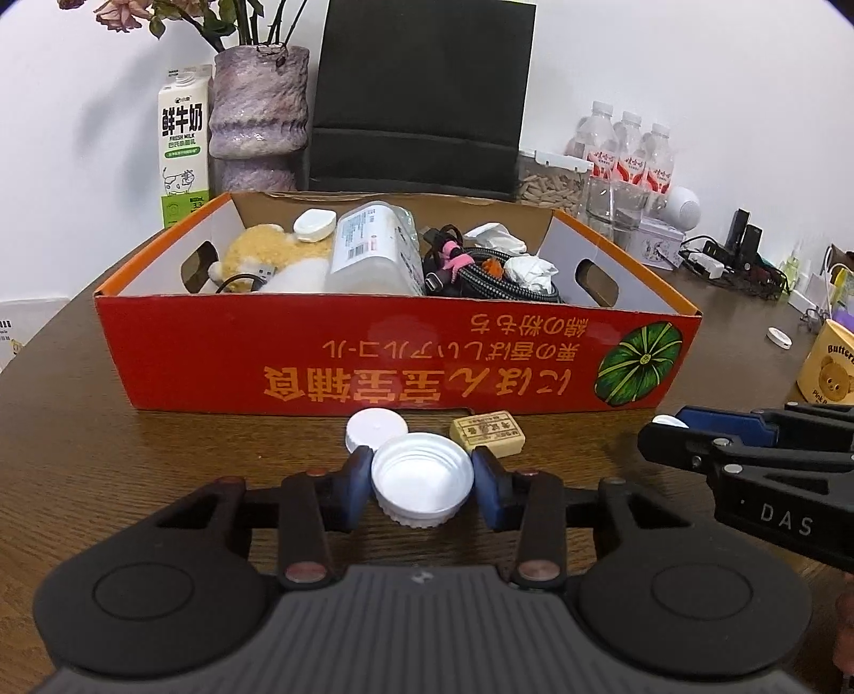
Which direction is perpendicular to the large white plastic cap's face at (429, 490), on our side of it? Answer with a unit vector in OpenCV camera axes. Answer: (0.07, -0.76, -0.65)
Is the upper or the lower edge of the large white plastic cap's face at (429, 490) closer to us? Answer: lower
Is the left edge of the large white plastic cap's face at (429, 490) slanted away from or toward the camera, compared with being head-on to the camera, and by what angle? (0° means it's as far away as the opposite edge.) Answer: toward by 5°
